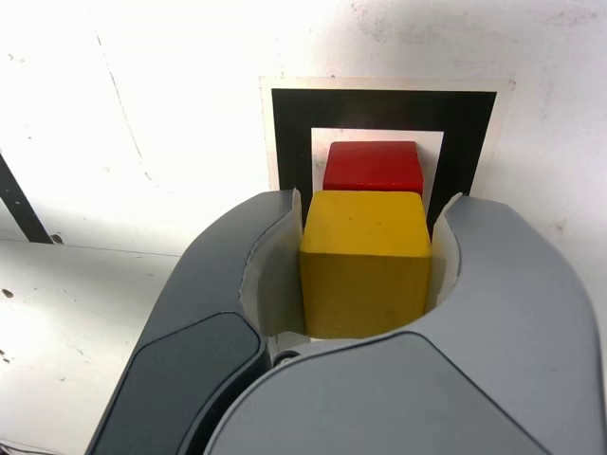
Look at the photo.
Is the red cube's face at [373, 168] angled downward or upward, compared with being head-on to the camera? Upward
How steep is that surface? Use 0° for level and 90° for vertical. 88°
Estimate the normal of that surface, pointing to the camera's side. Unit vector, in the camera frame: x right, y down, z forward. [-0.05, -0.82, -0.57]
